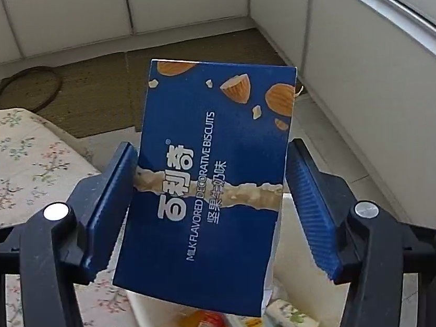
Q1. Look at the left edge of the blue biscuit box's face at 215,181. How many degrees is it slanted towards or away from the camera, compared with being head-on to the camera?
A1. away by 8°

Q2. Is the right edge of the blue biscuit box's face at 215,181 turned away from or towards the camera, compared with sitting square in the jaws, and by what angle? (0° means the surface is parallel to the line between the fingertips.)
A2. towards by 9°

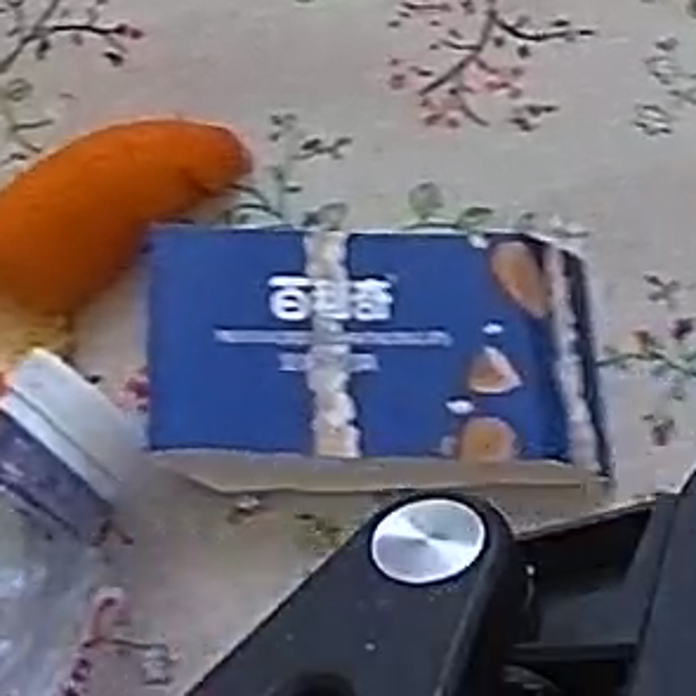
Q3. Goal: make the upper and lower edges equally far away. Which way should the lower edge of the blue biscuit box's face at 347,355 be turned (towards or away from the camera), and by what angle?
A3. turn it away from the camera by 22°

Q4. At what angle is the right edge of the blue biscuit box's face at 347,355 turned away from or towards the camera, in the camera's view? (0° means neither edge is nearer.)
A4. towards by 8°

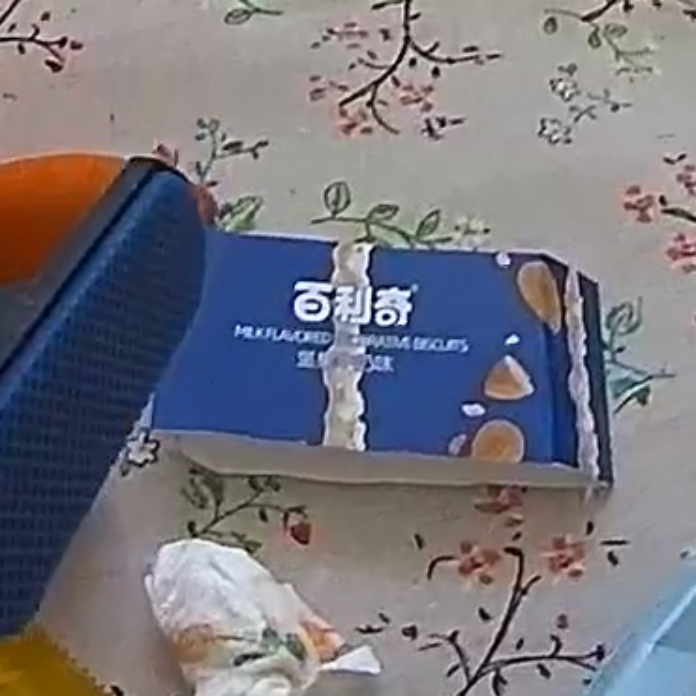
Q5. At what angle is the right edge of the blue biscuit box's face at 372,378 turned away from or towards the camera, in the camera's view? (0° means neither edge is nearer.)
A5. towards by 2°

